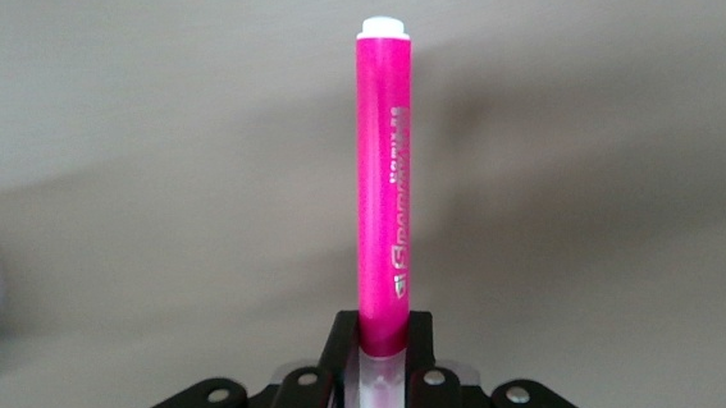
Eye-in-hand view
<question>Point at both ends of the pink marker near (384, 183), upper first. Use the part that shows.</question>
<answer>(385, 17) and (383, 356)</answer>
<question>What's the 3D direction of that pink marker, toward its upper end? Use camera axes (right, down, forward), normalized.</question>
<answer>(-0.01, -0.96, -0.27)</answer>
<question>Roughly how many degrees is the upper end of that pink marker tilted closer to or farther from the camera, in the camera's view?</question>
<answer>Closer by 15°.</answer>
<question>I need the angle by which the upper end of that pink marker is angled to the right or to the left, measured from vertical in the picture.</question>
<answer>0°.</answer>
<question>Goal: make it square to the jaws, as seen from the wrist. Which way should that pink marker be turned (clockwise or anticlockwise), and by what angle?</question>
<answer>Turn it anticlockwise by 2°.</answer>
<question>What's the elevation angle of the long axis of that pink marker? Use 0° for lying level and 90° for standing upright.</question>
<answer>5°.</answer>
